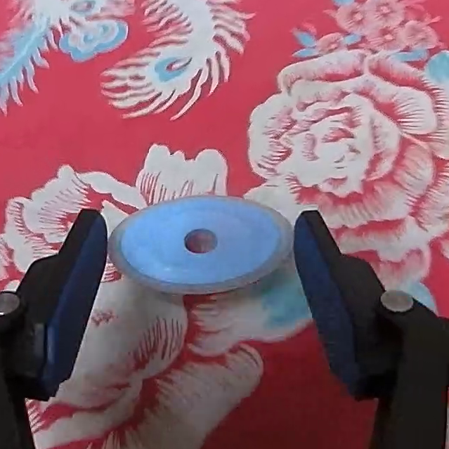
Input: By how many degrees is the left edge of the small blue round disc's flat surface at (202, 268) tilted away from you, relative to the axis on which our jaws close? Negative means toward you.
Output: 6
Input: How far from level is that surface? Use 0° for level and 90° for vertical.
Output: 10 degrees
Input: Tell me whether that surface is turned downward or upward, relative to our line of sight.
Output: Up
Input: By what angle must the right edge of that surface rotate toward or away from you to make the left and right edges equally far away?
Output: Turn it 6 degrees away from me
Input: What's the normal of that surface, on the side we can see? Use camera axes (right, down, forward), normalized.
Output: x=-0.06, y=-0.55, z=-0.83
